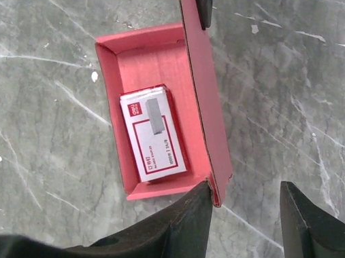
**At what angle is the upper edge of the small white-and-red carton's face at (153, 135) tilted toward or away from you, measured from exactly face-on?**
1 deg away from me

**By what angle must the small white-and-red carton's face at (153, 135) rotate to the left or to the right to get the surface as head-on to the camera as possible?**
turn it 16 deg to the right

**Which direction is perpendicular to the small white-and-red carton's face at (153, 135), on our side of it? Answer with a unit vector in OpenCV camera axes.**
[-0.21, -0.04, -0.98]

